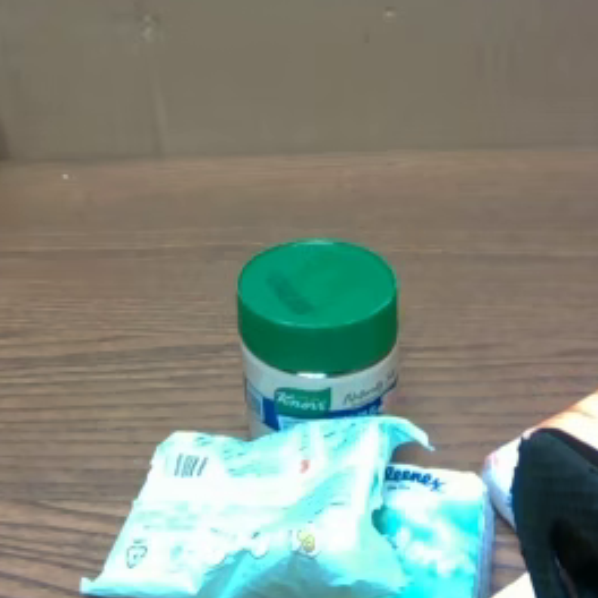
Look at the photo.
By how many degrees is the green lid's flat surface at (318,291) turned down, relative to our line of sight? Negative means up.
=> -51
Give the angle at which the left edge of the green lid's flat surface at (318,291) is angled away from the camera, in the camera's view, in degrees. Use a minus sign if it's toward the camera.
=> 3
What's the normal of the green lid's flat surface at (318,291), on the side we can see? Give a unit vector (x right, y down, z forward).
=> x=-0.05, y=-0.77, z=-0.64
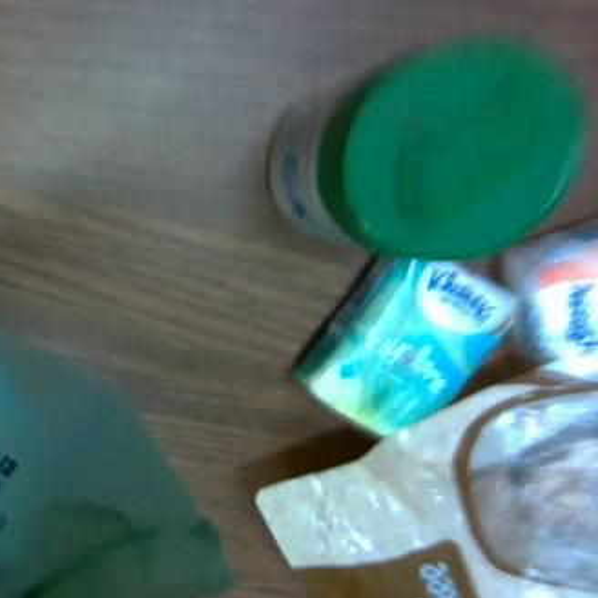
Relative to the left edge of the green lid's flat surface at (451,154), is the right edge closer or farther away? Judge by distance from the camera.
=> Farther away
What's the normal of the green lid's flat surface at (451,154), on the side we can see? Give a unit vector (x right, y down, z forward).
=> x=0.28, y=0.28, z=-0.92
